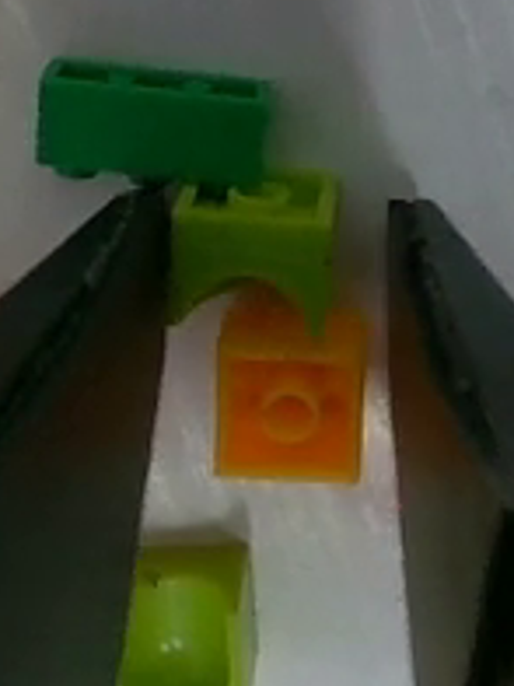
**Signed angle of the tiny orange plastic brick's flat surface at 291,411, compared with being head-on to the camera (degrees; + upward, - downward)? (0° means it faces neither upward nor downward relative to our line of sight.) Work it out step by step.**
Normal (right, down, forward): (-0.05, 0.40, -0.92)
Result: -26

